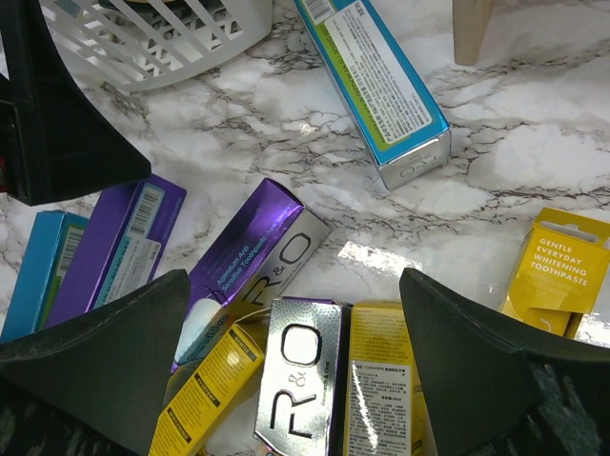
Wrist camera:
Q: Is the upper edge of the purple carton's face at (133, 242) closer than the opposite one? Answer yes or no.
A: Yes.
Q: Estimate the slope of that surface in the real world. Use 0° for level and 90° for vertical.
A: 85°.
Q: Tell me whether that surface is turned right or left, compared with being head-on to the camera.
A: Right.
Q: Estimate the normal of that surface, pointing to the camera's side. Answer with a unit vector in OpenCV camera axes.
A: (0.82, 0.23, -0.52)
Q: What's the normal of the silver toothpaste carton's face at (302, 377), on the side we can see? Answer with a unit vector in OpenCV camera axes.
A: (-0.37, -0.25, -0.90)
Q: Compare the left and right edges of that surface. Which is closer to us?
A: Right.
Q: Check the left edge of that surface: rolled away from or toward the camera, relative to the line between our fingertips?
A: Away.
